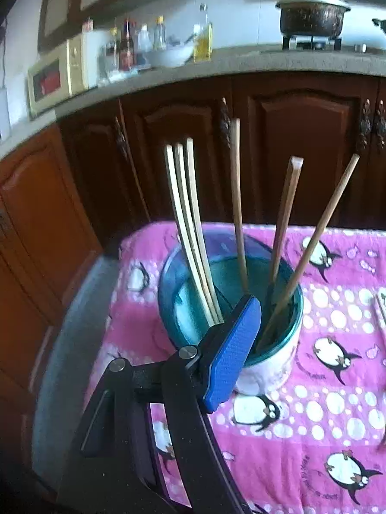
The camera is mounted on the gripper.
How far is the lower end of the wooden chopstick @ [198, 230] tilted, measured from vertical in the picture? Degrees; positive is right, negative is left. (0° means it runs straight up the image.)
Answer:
10
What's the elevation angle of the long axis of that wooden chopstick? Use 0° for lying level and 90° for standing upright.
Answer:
58 deg
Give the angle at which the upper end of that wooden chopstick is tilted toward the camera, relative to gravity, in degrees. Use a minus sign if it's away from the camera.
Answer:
-31
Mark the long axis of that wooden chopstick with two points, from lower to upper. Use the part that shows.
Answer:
[221, 322] and [188, 136]
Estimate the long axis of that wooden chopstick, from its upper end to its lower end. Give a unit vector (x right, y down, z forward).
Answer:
x=0.21, y=0.96, z=0.17
